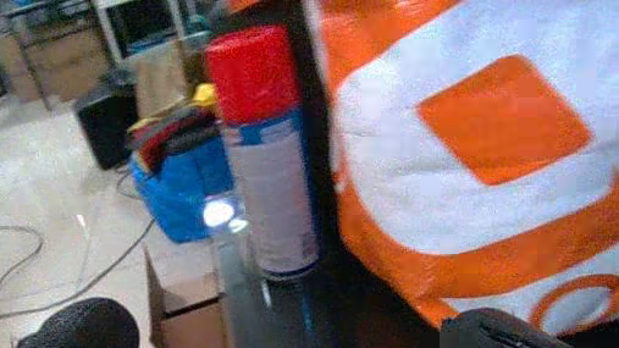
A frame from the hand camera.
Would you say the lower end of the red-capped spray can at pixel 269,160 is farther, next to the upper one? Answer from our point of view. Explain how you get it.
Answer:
Ends: lower 293,277; upper 242,30
Axis, upper to lower (right, down, forward): x=0.15, y=0.87, z=0.47
Result: Yes.
